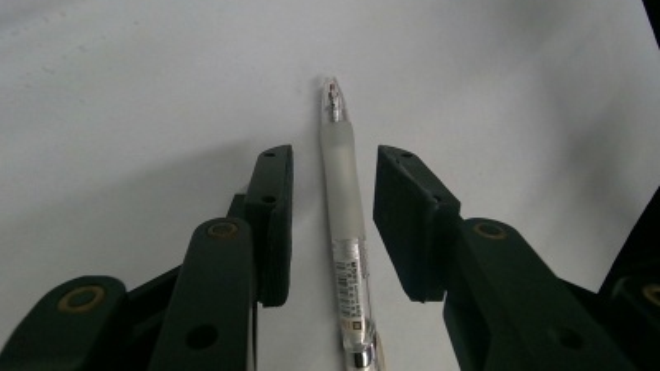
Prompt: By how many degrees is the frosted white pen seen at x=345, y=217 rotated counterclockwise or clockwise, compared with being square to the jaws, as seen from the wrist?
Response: counterclockwise by 6°

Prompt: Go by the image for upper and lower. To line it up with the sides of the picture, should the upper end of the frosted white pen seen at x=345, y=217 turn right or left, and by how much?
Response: turn it right by 6°

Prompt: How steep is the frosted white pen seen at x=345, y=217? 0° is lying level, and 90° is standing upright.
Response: 2°

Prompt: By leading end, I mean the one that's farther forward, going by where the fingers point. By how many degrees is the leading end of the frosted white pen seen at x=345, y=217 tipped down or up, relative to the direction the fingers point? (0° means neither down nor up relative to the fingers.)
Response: up by 70°

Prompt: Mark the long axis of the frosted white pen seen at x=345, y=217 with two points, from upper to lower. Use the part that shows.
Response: x=330, y=78 and x=361, y=369

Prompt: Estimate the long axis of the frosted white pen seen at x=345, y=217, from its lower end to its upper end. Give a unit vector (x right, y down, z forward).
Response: [-0.10, -0.99, 0.00]

